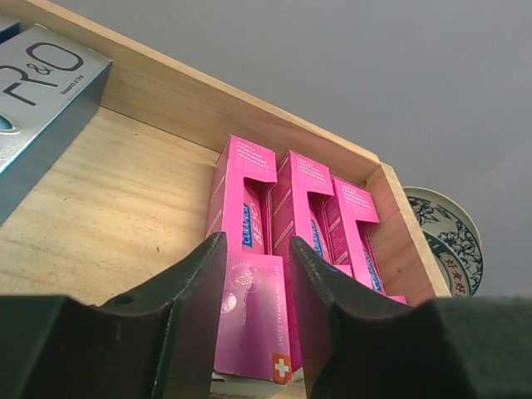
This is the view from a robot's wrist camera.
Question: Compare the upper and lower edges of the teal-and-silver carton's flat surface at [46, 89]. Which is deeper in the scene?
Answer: The upper edge

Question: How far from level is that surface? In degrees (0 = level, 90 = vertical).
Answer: 1 degree

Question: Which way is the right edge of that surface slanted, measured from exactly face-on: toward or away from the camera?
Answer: Away from the camera

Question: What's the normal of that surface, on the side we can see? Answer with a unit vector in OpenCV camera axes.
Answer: x=0.48, y=-0.64, z=-0.60

